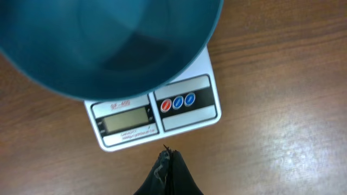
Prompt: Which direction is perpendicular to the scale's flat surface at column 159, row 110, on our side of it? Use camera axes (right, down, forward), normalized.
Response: x=0.08, y=0.17, z=-0.98

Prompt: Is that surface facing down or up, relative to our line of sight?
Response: down

